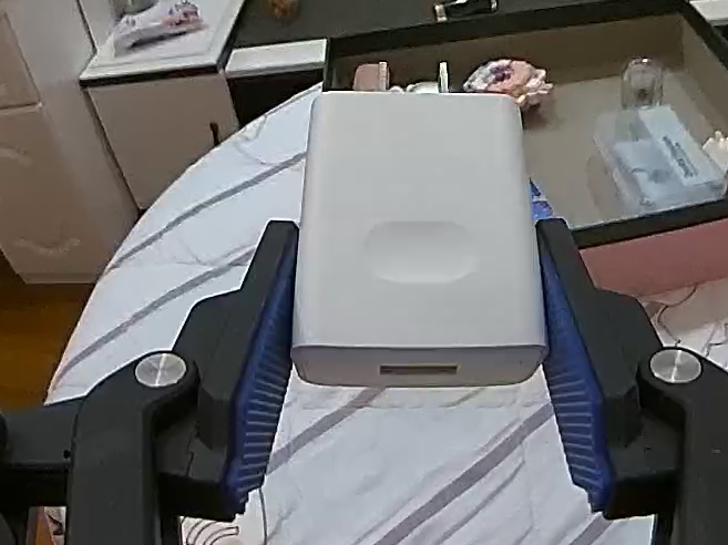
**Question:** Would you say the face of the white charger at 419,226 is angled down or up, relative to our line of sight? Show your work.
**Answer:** Normal (right, down, forward): (-0.05, -0.43, -0.90)
Result: Up.

